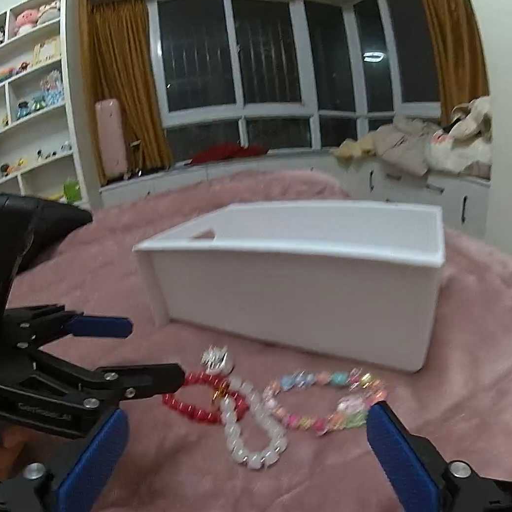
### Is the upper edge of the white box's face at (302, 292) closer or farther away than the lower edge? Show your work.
Normal (right, down, forward): [-0.50, 0.44, -0.75]
Result: Closer.

